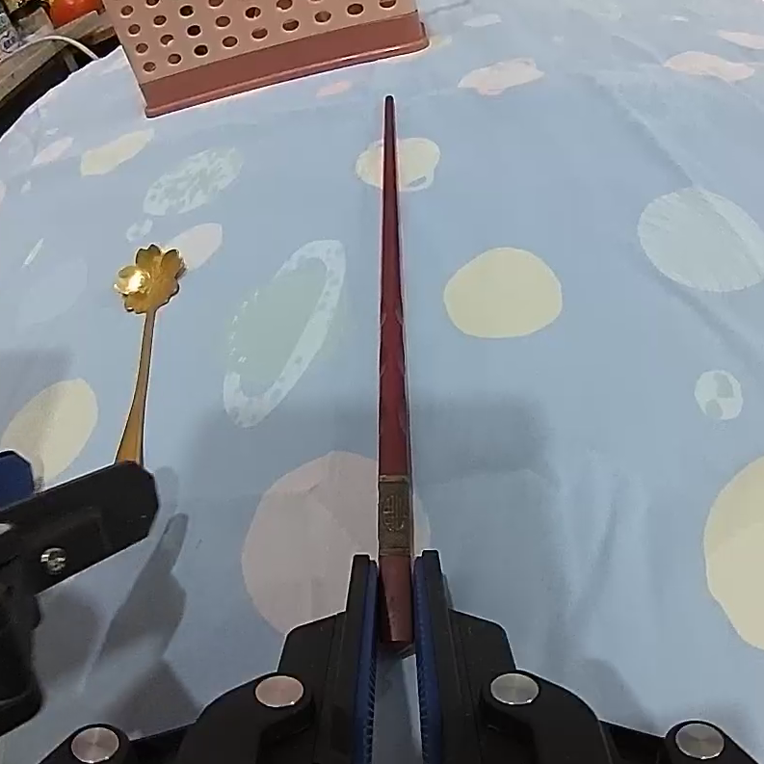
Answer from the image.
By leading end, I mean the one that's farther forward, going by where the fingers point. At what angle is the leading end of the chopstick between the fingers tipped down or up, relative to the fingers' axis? 41° up
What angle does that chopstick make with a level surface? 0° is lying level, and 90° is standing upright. 0°
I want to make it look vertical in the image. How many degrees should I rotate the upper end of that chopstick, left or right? turn it 1° right
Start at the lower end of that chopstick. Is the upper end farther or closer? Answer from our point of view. farther
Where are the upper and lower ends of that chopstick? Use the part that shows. (388, 95) and (397, 649)
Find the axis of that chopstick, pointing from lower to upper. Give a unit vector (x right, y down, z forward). [0.00, -0.78, 0.62]
